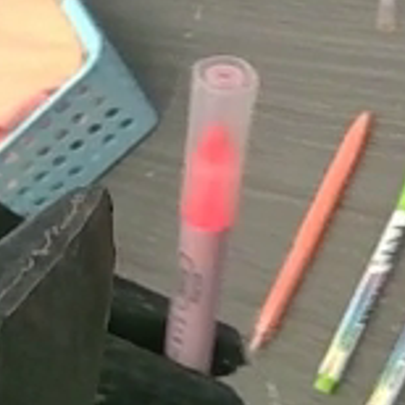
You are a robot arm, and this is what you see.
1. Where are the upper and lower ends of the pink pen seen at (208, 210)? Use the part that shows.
(228, 56) and (188, 370)
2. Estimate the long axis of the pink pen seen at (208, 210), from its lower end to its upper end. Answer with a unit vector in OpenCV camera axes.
(0.09, -0.77, -0.63)
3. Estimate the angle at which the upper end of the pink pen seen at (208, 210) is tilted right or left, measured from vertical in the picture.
7 deg right
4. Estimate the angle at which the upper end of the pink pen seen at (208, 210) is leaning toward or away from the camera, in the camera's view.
40 deg toward
